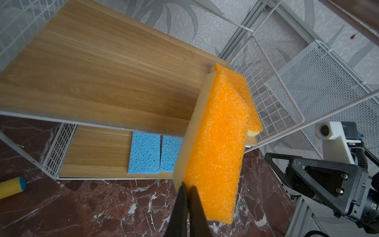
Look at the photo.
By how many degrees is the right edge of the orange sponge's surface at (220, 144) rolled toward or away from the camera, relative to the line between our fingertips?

36° away

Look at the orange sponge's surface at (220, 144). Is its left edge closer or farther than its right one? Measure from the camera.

closer

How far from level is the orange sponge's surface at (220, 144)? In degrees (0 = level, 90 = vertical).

23°

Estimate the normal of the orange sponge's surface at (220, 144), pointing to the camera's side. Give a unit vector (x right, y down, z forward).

x=0.59, y=-0.15, z=-0.79

